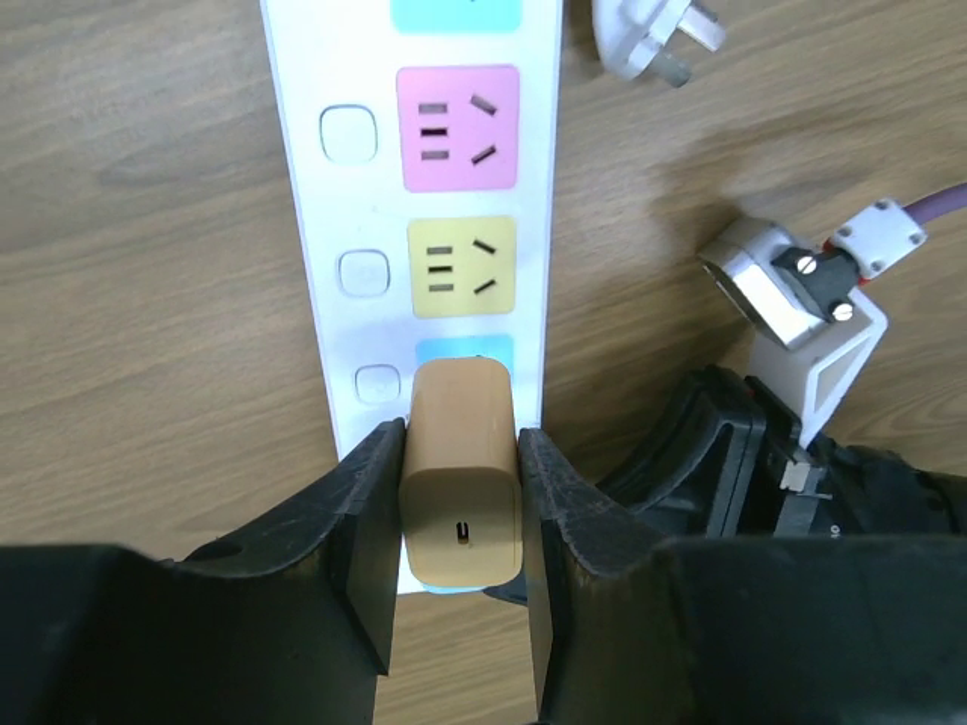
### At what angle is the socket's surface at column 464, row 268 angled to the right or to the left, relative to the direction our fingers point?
right by 9°

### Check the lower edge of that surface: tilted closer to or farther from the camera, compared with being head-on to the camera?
farther

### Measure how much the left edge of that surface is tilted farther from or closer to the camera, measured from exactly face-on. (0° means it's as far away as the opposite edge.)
closer by 7°

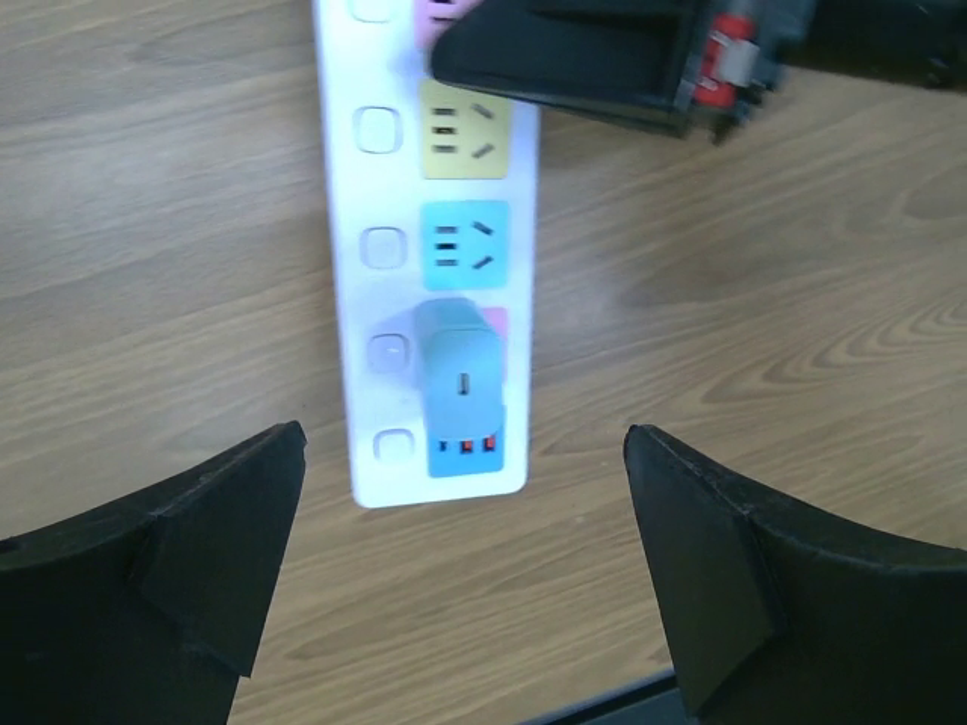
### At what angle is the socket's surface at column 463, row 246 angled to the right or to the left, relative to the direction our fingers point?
right by 15°

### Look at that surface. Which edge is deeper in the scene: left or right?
right

